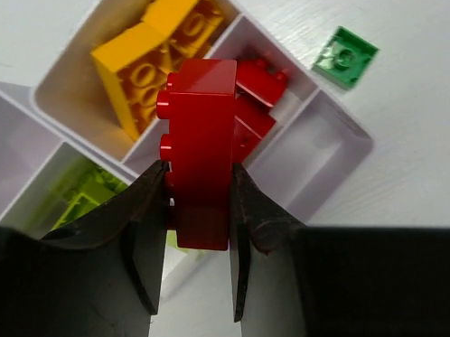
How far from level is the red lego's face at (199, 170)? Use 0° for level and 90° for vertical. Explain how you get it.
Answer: Normal (right, down, forward): (-0.02, 0.63, -0.78)
Up: (-0.12, 0.14, -0.98)
Result: 32°.
